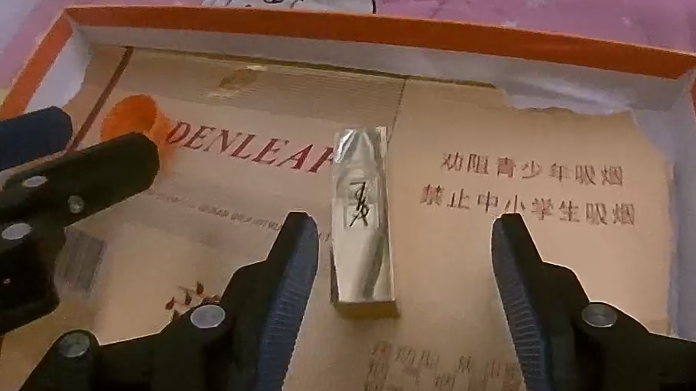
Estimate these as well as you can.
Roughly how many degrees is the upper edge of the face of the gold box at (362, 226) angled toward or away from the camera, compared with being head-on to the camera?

away from the camera by 23°

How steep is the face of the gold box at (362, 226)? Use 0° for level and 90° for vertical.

3°

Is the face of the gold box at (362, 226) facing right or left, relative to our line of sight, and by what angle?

left by 13°

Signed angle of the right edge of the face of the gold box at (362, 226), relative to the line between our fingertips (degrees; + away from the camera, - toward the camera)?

-8

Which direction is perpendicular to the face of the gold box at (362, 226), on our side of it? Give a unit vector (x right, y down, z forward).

[-0.24, -0.44, -0.86]

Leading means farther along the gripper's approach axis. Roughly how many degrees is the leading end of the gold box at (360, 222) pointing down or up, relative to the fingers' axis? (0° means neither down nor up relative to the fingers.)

up by 37°

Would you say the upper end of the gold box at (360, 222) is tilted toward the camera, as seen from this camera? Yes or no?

no

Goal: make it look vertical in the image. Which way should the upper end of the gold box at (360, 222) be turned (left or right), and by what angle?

turn it right by 2°

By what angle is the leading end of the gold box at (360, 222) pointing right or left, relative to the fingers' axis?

left by 6°

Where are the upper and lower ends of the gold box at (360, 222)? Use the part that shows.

(357, 127) and (364, 316)

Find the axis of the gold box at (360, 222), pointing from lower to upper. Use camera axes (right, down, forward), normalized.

[-0.01, -0.89, 0.46]

